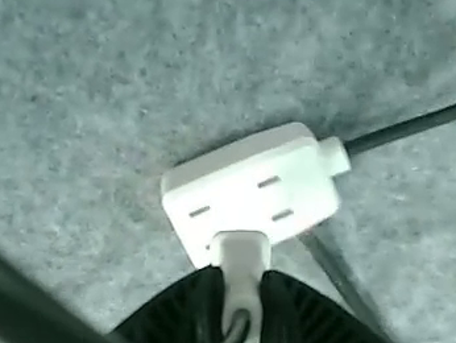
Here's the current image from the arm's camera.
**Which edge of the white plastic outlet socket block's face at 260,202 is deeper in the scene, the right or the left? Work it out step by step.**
Normal (right, down, forward): [0.14, 0.33, -0.94]
Result: Right.

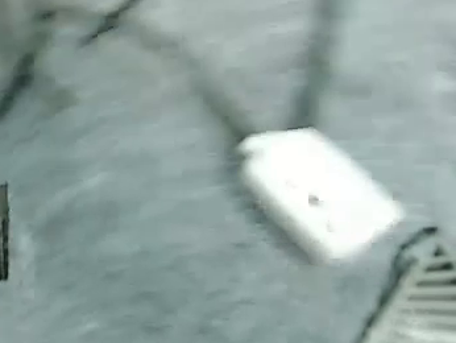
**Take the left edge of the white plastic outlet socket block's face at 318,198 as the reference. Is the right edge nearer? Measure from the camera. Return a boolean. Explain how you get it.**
Normal (right, down, forward): [0.09, -0.28, -0.96]
Result: False

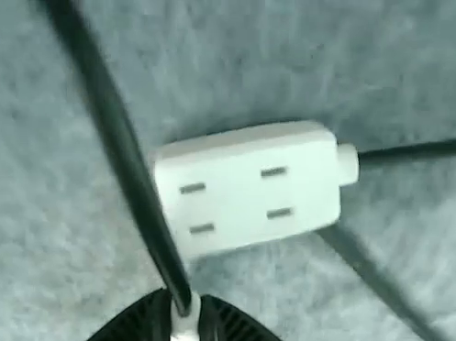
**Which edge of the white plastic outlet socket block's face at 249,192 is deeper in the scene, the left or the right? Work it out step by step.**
Normal (right, down, forward): [0.11, 0.32, -0.94]
Result: Right.

